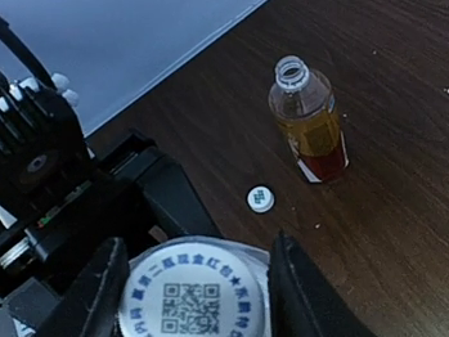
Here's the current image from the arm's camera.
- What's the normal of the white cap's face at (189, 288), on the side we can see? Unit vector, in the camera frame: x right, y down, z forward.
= [0.04, -0.40, -0.91]
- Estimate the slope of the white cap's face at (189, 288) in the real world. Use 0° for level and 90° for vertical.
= 23°
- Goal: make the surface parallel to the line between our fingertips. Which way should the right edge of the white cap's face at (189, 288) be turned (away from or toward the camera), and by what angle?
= 0°
